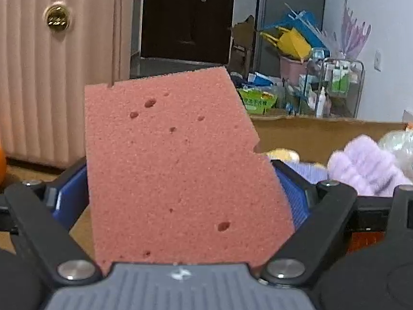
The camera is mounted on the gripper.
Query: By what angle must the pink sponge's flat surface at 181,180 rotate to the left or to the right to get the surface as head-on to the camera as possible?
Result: 0°
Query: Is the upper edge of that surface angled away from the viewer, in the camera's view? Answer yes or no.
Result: Yes
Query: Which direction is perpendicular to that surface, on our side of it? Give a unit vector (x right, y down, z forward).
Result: (0.05, -0.59, -0.81)
